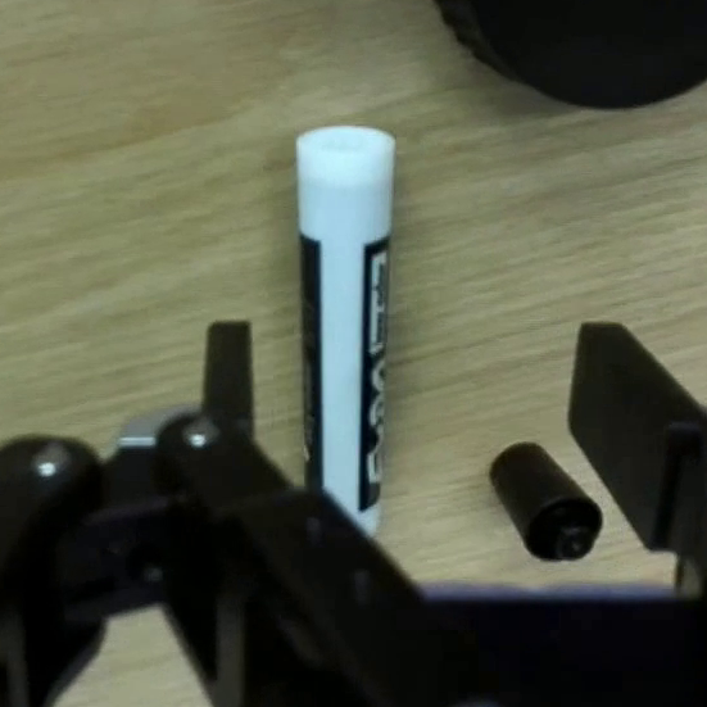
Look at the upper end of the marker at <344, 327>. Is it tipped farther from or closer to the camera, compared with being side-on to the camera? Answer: Closer.
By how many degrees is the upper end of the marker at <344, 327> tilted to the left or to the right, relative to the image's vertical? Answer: 1 degree right.
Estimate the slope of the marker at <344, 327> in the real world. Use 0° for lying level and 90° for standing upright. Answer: 0 degrees.
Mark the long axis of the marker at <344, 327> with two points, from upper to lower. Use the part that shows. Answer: <347, 126> and <341, 533>
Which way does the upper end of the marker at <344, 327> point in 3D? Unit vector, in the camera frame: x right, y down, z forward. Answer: [0.02, -0.88, -0.48]
